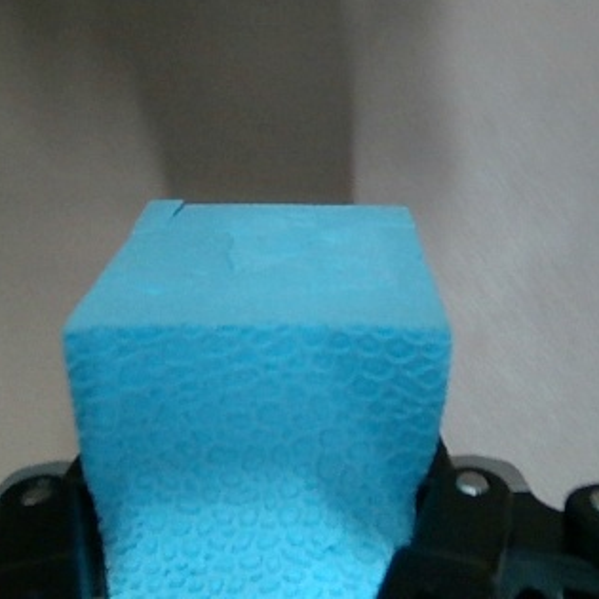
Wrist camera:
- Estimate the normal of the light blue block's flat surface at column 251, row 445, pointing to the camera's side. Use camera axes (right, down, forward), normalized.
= [0.01, 0.43, -0.90]
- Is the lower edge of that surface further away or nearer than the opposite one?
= further away
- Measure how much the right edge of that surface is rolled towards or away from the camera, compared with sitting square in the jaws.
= away from the camera by 2 degrees
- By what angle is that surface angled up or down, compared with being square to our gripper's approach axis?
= down by 7 degrees
